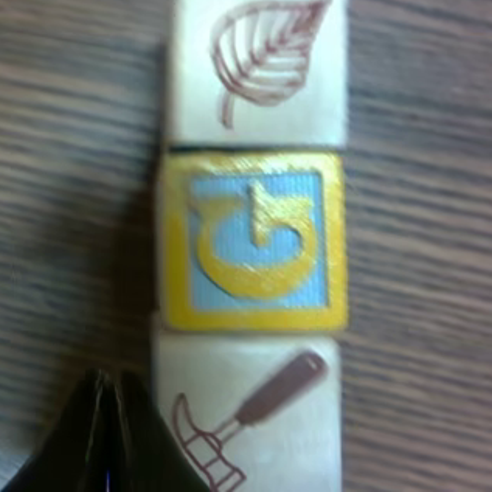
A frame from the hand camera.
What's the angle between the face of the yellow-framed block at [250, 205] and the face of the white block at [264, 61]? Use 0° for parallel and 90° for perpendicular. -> 0°
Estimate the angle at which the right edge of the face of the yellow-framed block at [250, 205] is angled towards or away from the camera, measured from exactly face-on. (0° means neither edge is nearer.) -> Away by 13°
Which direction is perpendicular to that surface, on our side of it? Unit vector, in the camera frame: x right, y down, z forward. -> [0.22, 0.02, -0.98]
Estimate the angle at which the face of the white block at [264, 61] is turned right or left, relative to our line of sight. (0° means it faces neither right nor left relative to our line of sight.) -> Right by 14°
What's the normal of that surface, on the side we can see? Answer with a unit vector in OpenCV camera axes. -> [0.21, 0.02, -0.98]
